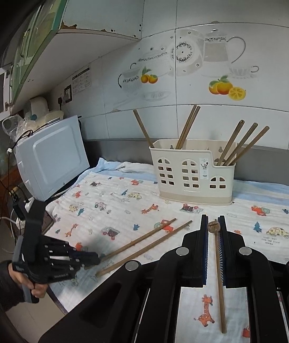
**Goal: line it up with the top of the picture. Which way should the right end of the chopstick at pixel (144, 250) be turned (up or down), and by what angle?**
Turn it down by 30 degrees

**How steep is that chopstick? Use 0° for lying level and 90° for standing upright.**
1 degree

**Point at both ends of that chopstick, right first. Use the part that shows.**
(192, 220) and (95, 276)

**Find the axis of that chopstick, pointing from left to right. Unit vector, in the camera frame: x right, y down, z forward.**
x=0.90, y=-0.36, z=0.25

